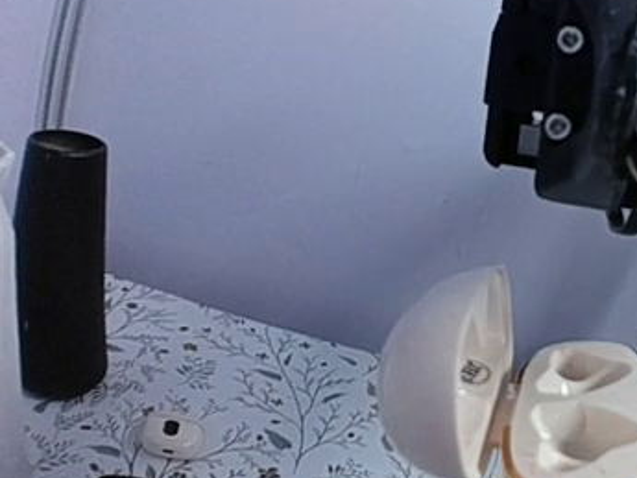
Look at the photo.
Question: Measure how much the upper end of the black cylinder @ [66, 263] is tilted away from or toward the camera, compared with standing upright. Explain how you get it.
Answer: Ends: upper [68, 130]; lower [77, 397]
Axis, lower to upper (right, down, forward): [0.11, -0.95, -0.30]
Up: [0.19, -0.93, -0.31]
Result: 3° away

